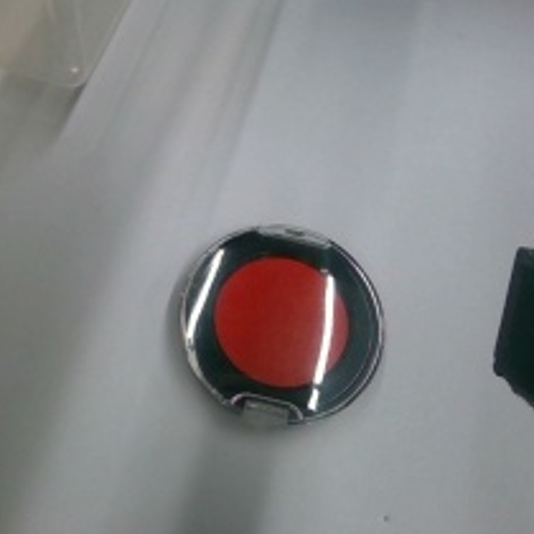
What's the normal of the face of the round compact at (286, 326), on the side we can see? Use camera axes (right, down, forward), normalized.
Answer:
(0.16, -0.34, -0.93)
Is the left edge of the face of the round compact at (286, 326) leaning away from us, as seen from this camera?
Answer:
No
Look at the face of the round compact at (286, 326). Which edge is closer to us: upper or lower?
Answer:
Lower
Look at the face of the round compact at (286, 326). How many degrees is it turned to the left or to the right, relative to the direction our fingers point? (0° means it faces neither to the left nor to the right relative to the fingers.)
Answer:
1° right
